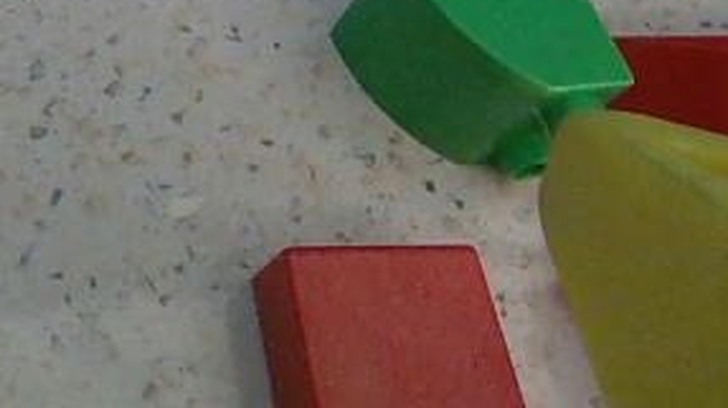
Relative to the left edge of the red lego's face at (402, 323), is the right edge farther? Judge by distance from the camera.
Yep
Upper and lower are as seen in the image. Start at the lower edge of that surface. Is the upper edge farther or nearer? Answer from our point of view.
Farther
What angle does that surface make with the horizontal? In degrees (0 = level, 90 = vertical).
0°
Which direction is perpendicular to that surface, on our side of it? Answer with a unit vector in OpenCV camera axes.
(0.38, -0.34, -0.86)
